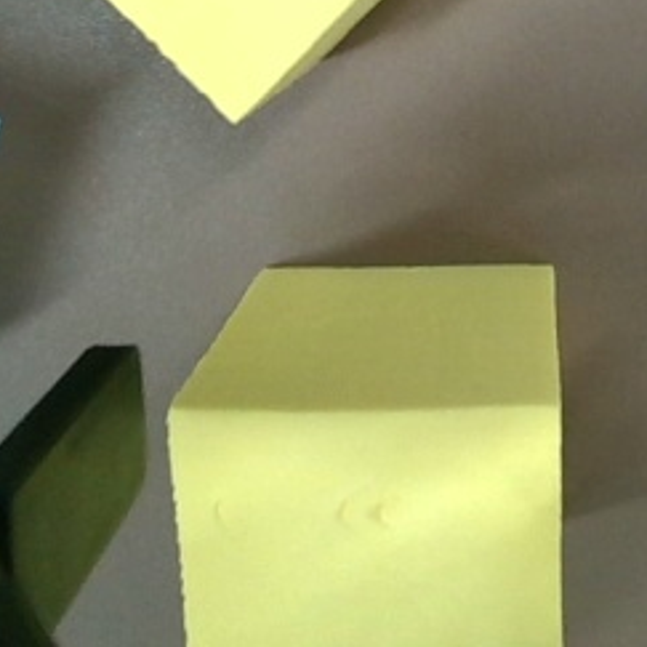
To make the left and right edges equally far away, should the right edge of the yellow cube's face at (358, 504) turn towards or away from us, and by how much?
Turn it 9° away from us.
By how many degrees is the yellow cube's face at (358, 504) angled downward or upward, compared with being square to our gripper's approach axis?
1° down.
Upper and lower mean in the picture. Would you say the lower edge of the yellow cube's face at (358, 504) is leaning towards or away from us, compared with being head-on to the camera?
Away.
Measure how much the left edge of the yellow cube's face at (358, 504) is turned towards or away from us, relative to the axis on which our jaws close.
0°.
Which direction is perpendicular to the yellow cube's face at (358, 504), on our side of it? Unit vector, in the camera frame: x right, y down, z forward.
[-0.17, 0.38, -0.91]
